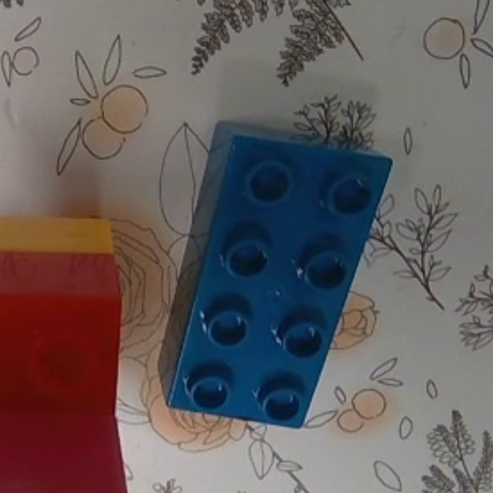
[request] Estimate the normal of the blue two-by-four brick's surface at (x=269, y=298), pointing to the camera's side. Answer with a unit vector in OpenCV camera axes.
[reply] x=0.19, y=0.31, z=-0.93
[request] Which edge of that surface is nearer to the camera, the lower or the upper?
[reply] Upper
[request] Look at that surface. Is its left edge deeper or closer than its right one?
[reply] Closer
